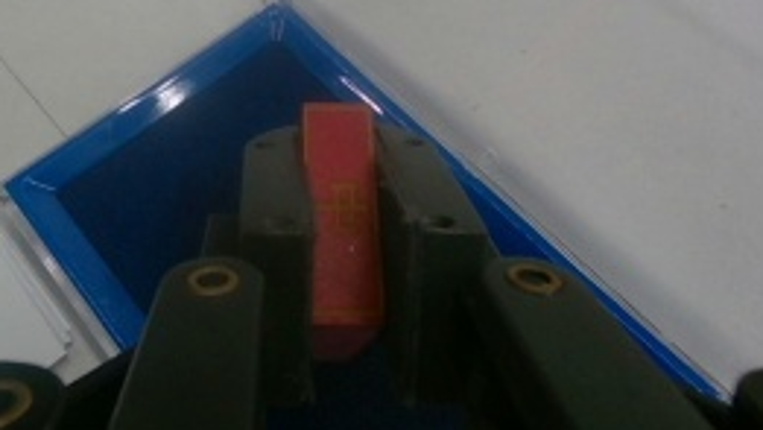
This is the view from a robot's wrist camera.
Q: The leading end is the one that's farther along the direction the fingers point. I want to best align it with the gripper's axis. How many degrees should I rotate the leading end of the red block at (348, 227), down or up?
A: turn it 41° down
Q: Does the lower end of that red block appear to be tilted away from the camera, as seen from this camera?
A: no
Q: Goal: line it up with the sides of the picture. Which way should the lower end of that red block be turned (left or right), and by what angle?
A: turn it 1° left
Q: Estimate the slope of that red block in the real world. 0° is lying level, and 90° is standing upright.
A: 2°
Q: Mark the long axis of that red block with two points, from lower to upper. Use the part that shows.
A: (351, 358) and (345, 102)
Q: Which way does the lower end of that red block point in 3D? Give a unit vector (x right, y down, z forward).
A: (0.04, 0.91, -0.41)
